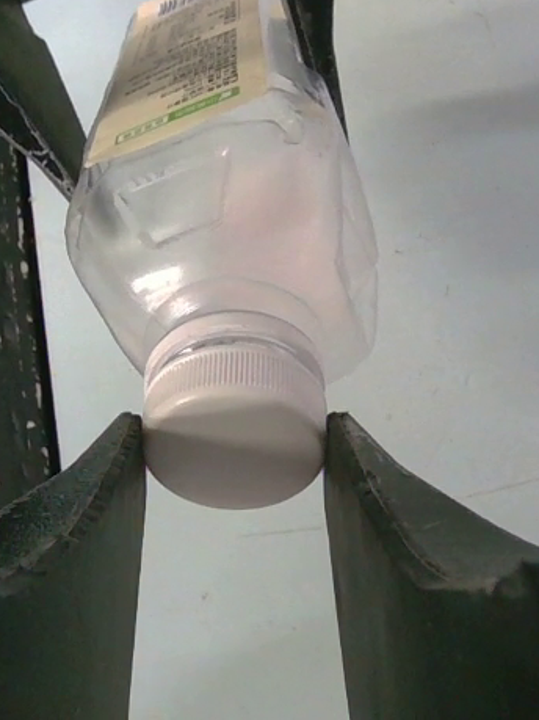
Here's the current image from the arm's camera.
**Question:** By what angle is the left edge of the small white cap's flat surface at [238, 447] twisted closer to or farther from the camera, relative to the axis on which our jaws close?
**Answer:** closer by 2 degrees

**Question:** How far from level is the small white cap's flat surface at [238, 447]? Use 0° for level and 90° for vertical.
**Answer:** 40 degrees

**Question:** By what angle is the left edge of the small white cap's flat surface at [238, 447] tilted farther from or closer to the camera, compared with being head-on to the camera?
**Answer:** closer by 2 degrees

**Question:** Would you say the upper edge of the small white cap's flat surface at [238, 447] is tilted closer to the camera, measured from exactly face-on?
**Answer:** yes

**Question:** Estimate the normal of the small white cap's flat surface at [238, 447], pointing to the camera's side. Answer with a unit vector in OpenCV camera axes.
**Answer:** [0.07, 0.50, -0.86]

